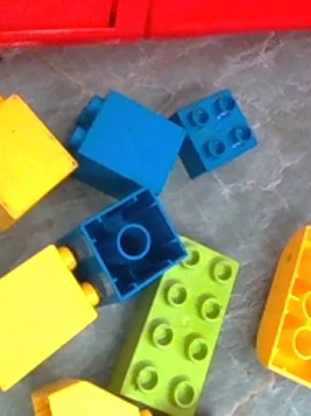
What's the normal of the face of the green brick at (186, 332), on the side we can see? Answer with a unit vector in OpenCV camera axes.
[0.33, -0.19, -0.92]
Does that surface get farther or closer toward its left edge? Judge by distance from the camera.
closer
